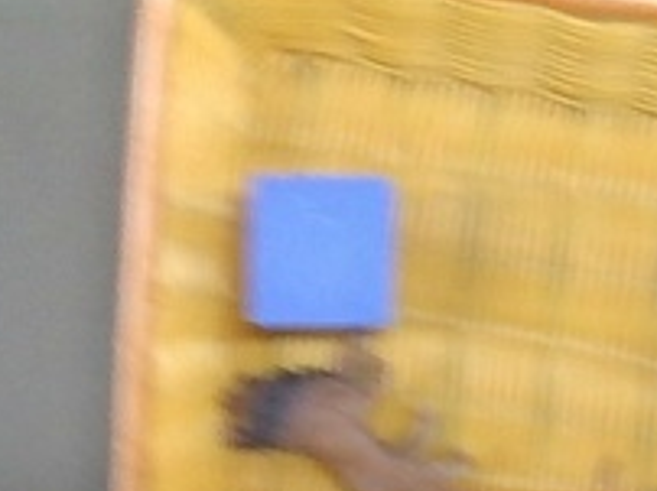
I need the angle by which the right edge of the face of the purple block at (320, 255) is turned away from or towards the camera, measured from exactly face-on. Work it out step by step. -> Normal (right, down, forward): (-0.06, -0.04, -1.00)
Result: Towards the camera by 4°
